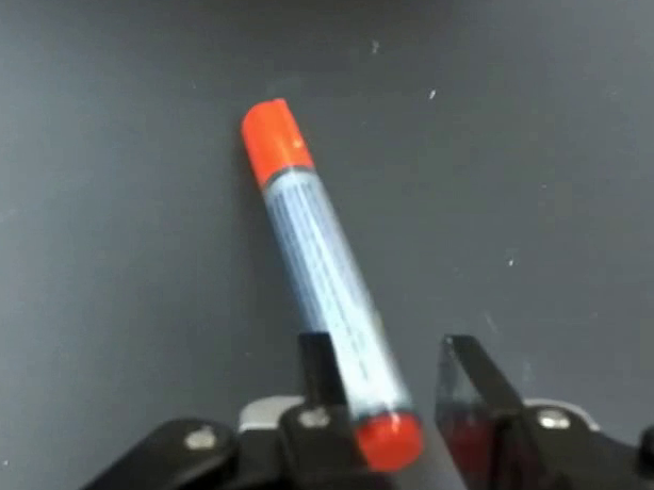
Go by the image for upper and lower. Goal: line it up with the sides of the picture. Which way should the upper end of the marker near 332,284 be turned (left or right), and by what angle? turn it right by 21°
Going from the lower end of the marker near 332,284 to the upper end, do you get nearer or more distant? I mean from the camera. more distant
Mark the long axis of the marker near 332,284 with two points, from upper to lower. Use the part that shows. 261,102 and 403,467
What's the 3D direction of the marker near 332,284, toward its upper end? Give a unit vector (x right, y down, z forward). (-0.27, -0.67, 0.69)
